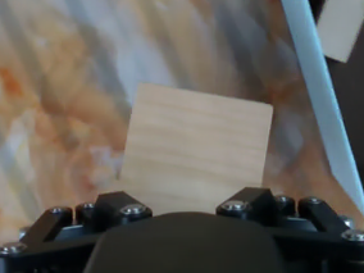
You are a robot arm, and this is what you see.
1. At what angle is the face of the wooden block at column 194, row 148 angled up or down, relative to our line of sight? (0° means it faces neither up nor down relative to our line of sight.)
5 degrees up.
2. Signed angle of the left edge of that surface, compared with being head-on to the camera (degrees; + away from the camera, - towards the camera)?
7
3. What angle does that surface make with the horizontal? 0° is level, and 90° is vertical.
22 degrees.
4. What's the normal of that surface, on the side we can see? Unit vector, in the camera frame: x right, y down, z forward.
x=-0.14, y=-0.11, z=-0.98
